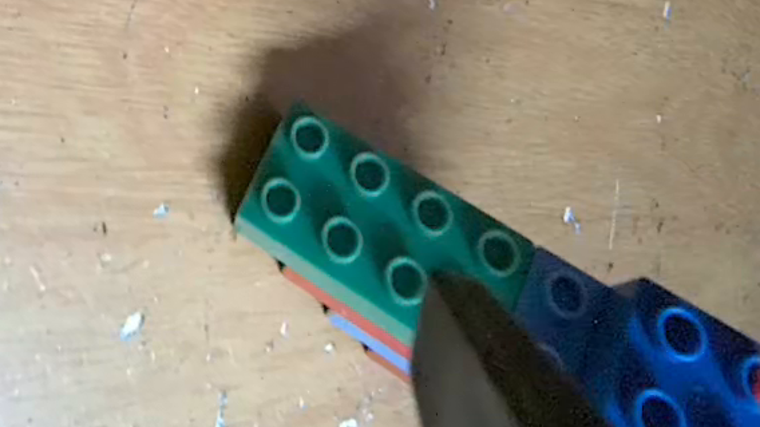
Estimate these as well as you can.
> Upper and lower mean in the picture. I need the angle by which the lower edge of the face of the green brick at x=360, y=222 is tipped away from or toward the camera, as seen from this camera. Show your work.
Normal (right, down, forward): (-0.04, -0.08, -1.00)
Result: toward by 4 deg
